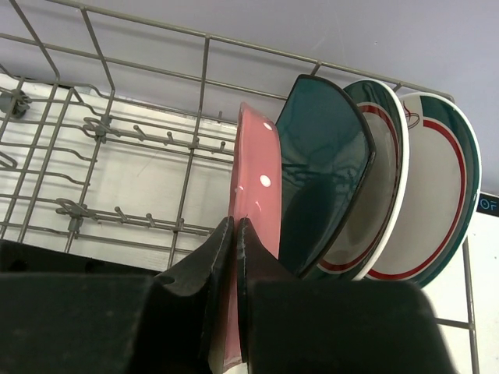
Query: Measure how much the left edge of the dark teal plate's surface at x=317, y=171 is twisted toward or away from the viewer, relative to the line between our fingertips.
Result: Away from the viewer by 67°.
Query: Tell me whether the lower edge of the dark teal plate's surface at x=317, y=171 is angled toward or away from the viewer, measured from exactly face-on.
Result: Toward the viewer.
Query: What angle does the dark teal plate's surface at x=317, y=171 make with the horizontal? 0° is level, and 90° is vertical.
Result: 78°.
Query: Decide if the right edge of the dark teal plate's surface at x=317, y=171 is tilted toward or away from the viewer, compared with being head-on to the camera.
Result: Toward the viewer.
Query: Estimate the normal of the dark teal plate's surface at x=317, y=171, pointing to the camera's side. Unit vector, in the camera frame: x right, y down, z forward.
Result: x=-0.92, y=-0.20, z=-0.34
